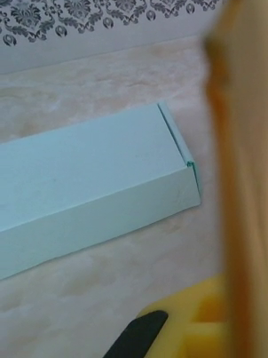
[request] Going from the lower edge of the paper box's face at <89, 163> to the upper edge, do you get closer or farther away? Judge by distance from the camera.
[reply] Farther away.
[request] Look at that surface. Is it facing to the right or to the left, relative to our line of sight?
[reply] To the left.
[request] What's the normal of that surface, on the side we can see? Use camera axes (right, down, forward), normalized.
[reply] x=-0.25, y=-0.70, z=-0.66
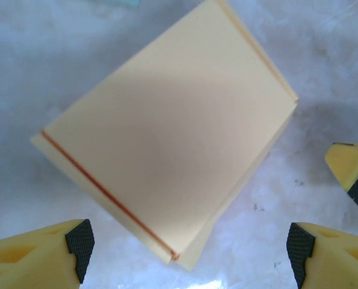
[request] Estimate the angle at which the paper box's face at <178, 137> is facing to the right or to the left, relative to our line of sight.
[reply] To the right by 20°.
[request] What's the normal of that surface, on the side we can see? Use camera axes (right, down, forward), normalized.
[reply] x=0.34, y=-0.12, z=-0.93
